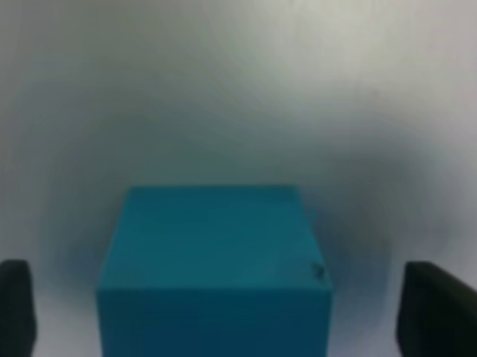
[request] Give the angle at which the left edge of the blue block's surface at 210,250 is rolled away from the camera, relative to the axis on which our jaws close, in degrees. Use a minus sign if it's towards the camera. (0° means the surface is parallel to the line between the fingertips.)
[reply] -1
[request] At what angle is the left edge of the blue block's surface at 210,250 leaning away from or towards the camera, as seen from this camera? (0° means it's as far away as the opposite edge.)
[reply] towards the camera by 2 degrees
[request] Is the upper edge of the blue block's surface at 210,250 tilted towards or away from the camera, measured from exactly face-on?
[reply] away from the camera
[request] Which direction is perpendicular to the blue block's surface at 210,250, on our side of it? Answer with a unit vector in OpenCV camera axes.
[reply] [0.04, -0.90, -0.43]
